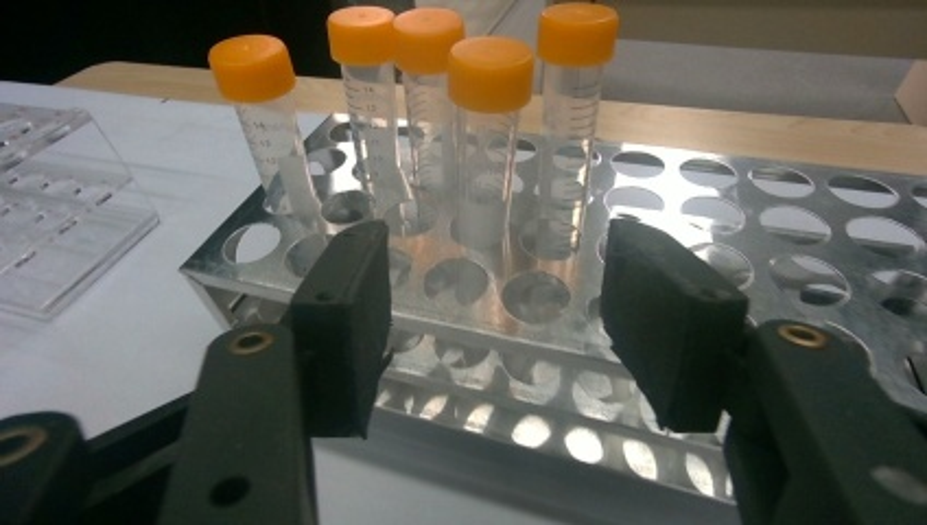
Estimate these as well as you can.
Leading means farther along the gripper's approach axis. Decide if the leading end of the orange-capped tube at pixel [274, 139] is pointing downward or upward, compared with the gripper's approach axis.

downward

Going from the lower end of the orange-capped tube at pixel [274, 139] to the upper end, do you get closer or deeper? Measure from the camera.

closer

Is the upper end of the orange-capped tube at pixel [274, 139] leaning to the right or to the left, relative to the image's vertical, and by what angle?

to the left by 17 degrees

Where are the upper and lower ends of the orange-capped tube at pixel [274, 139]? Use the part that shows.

[242, 35] and [302, 231]

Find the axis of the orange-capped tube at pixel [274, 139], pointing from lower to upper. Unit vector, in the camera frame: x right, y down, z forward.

x=0.03, y=-0.66, z=-0.75

